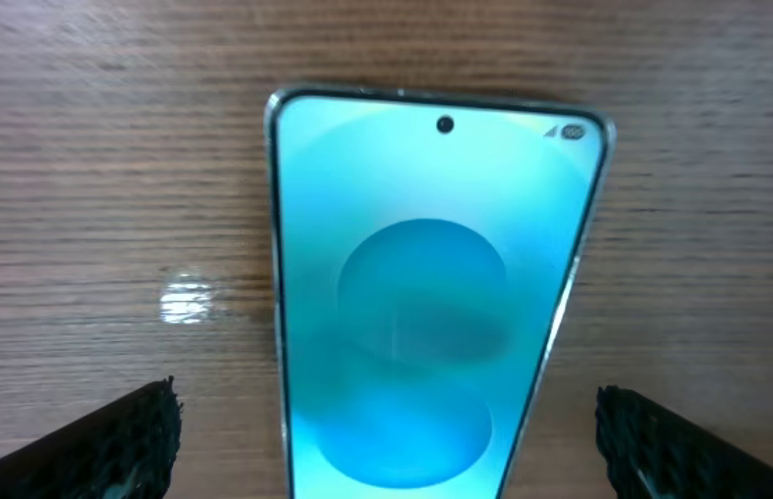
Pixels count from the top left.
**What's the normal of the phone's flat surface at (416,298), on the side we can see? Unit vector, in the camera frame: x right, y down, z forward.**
[0.03, 0.45, -0.89]

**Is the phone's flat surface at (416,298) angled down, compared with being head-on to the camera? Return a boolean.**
true

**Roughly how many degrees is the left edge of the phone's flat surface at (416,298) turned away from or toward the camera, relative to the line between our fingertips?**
toward by 3°

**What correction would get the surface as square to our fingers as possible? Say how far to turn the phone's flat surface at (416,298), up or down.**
turn it up by 1°

